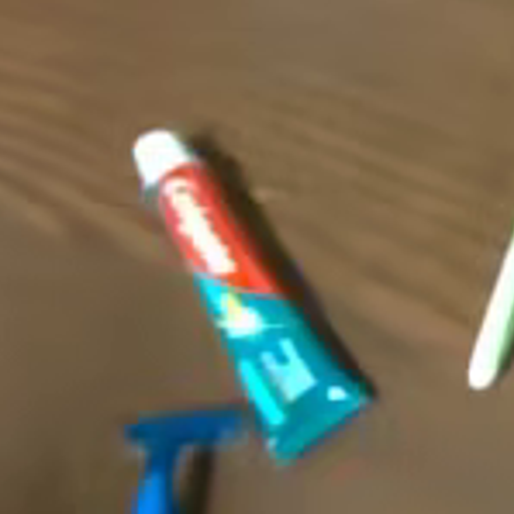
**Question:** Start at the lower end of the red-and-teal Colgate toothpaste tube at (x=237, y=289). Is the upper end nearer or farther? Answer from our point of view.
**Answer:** farther

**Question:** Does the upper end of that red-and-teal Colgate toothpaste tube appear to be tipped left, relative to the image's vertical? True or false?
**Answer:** true

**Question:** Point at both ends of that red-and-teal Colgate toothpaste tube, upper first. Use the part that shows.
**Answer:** (x=148, y=133) and (x=324, y=438)

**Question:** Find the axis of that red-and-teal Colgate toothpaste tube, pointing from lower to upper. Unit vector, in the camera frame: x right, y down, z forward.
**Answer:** [-0.40, -0.72, 0.56]

